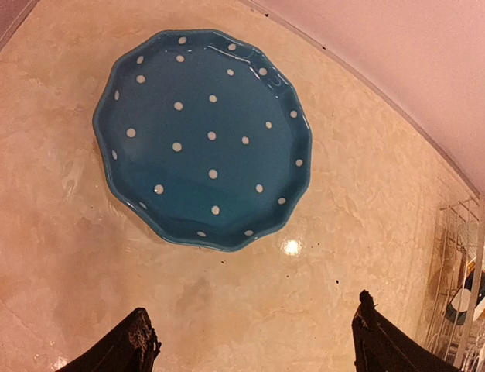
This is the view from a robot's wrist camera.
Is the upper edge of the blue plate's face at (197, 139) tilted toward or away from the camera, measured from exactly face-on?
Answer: Away.
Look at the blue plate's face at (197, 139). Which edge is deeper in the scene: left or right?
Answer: Right.
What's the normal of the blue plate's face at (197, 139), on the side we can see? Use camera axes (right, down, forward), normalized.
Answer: (0.48, -0.14, -0.86)
